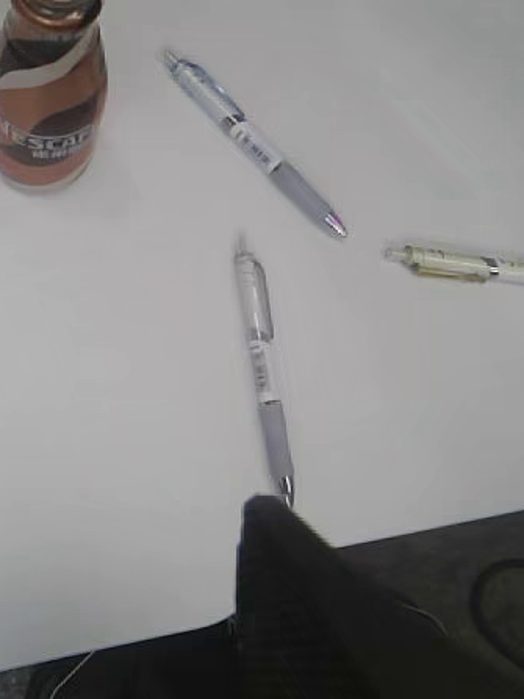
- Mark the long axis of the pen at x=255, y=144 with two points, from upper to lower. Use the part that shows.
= x=166, y=49 and x=343, y=238
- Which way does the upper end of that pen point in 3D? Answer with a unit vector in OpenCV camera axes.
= (-0.66, -0.75, -0.07)
